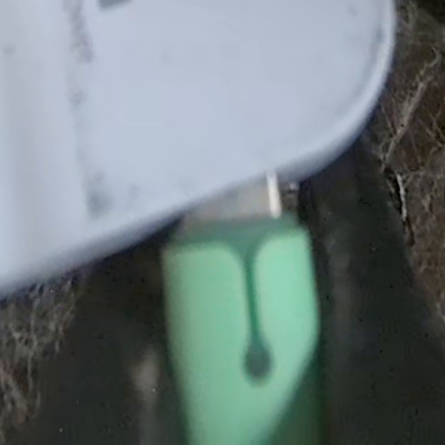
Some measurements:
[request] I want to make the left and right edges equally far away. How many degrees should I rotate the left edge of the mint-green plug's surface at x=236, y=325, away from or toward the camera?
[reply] Turn it 2 deg away from the camera.
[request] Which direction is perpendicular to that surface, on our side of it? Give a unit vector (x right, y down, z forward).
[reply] (0.02, -0.01, -1.00)
